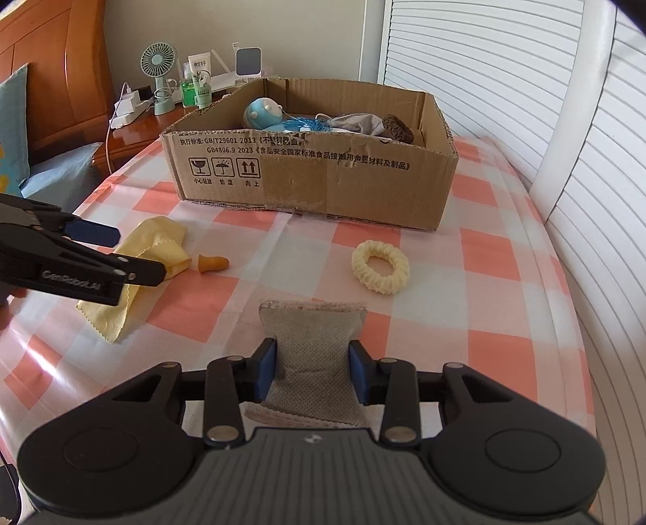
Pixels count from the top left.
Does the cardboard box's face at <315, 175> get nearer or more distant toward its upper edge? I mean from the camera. Nearer
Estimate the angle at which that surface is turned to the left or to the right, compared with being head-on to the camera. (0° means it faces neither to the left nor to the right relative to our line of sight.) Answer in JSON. {"direction": "left", "degrees": 14}
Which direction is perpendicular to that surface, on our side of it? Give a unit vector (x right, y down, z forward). [-0.20, 0.71, -0.67]
